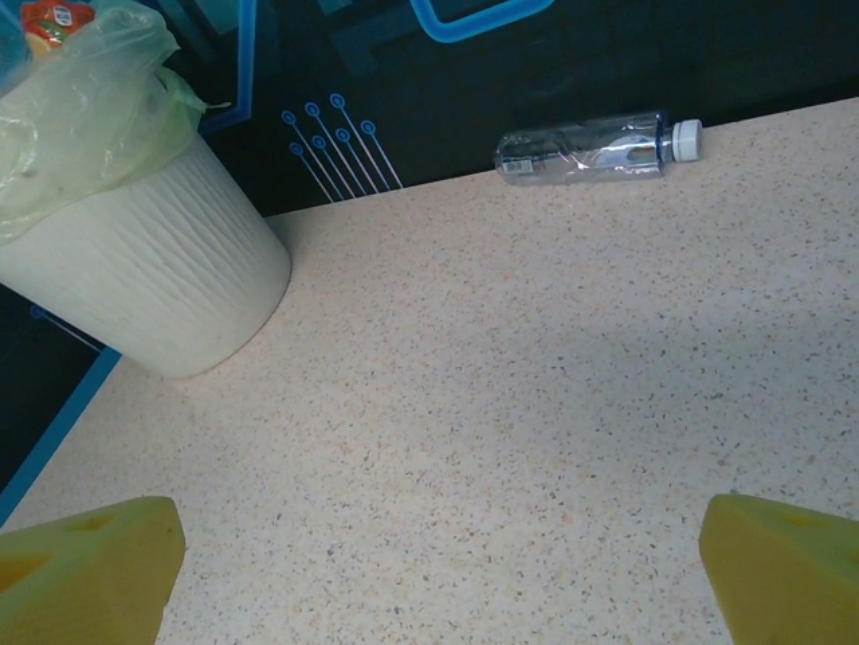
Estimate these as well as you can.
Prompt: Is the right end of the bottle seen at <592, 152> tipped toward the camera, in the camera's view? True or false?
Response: True.

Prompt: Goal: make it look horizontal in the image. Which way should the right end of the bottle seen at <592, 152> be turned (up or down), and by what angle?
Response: Turn it down by 7 degrees.

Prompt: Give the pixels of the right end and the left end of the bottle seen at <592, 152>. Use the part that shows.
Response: <700, 139> and <495, 164>

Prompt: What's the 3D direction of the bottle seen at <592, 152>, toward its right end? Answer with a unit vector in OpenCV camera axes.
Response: [0.85, 0.04, -0.53]

